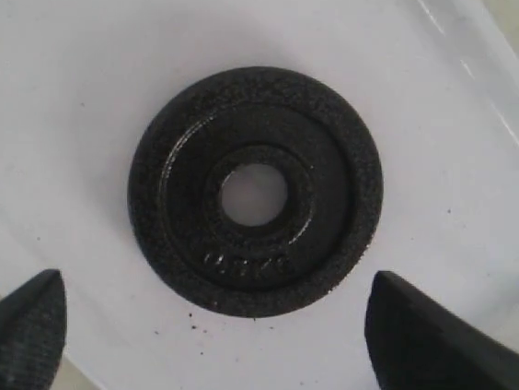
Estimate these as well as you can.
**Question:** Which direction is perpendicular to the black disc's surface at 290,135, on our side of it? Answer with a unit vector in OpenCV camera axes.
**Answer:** (0.13, 0.25, -0.96)

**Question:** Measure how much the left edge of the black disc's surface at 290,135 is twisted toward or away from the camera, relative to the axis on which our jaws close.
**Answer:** Toward the camera by 2 degrees.

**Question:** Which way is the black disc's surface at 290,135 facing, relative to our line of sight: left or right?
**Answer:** Right.

